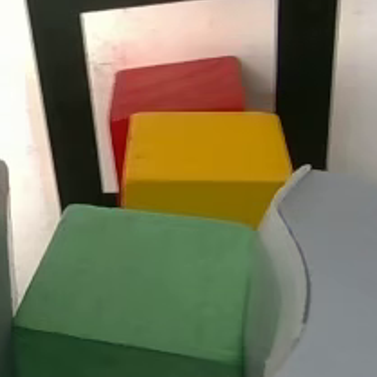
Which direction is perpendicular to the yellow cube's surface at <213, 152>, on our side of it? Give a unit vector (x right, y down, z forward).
x=0.02, y=-0.85, z=-0.53

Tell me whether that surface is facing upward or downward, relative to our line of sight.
upward

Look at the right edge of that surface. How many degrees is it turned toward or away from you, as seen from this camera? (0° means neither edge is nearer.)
away from me by 4 degrees

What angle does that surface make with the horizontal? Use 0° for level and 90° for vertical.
90 degrees

